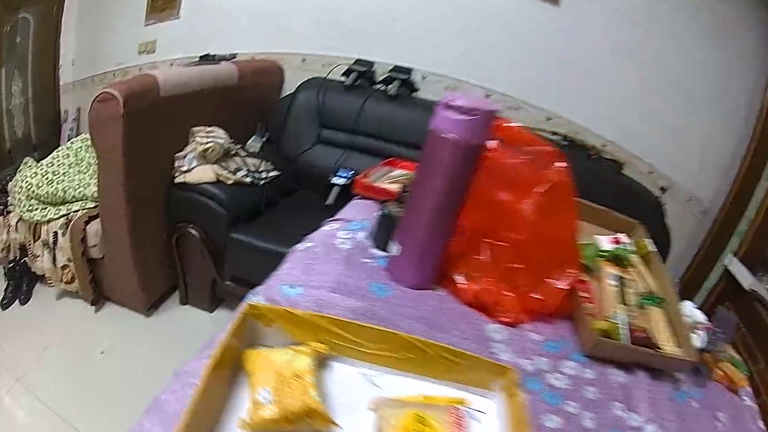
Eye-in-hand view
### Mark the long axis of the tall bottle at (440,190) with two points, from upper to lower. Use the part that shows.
(471,94) and (408,288)

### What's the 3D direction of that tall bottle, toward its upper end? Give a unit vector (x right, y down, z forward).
[0.24, -0.93, -0.29]

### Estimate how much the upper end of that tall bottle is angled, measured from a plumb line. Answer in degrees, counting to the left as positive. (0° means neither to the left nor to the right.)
1

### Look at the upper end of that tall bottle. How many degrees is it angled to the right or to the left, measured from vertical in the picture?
18 degrees to the right

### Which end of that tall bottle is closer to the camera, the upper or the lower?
The upper end

